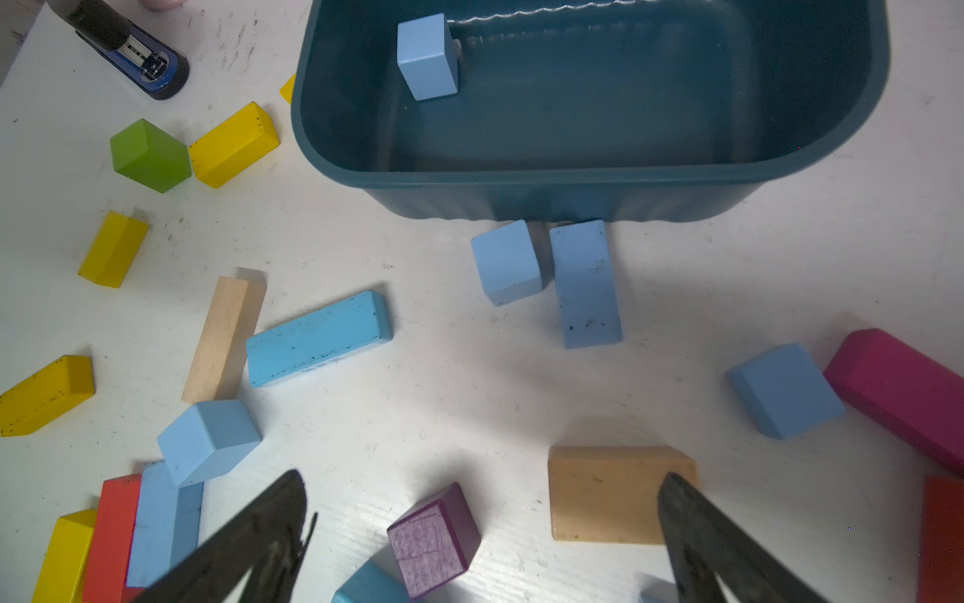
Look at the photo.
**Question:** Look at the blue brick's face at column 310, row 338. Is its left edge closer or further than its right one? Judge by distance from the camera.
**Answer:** Further

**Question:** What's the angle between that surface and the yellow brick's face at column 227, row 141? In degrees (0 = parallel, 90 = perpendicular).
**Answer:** 1°

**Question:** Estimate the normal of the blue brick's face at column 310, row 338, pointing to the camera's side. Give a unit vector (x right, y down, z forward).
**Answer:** (-0.19, -0.18, -0.96)

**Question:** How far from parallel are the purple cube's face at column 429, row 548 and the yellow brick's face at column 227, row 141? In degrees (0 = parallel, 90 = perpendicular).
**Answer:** 2°

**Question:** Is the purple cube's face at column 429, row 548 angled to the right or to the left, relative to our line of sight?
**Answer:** Left

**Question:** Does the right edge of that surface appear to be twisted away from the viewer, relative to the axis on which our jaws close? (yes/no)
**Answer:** No

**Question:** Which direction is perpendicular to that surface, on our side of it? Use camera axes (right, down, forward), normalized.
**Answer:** (-0.20, -0.20, -0.96)

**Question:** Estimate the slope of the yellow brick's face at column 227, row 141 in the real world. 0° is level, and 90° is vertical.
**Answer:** 2°

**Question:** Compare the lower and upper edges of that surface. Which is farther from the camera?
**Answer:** Upper

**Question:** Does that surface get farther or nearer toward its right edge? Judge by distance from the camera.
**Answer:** Nearer

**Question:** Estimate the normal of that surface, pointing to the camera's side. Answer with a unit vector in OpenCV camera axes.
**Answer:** (-0.17, -0.18, -0.97)

